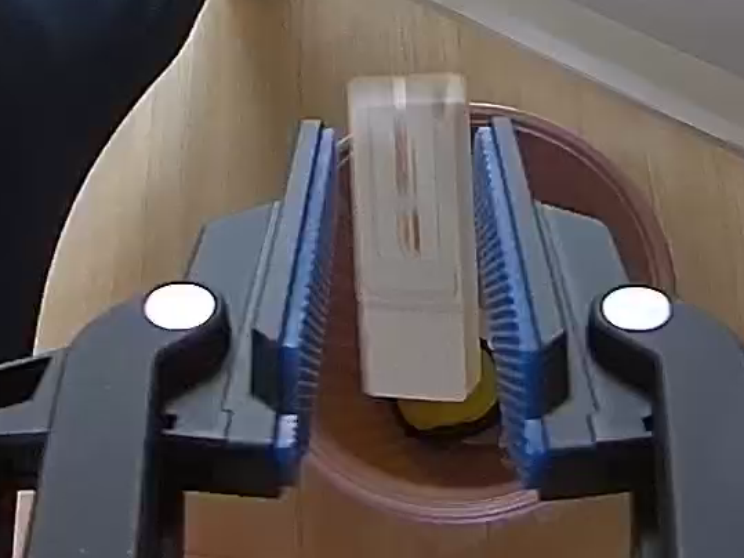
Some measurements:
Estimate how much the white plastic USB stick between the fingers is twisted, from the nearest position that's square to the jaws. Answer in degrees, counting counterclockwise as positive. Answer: 2
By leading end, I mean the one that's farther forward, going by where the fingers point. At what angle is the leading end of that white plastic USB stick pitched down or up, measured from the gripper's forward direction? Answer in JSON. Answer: {"direction": "up", "degrees": 58}
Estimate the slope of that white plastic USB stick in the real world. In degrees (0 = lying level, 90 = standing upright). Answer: 15°
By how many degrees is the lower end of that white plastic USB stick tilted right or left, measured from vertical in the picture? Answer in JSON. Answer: {"direction": "right", "degrees": 2}
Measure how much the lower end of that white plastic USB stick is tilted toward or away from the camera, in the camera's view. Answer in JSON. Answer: {"direction": "away", "degrees": 3}
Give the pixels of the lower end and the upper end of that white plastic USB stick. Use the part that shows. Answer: (424,401) and (413,76)
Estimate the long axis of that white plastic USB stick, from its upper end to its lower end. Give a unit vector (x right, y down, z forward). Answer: x=0.03, y=0.99, z=0.10
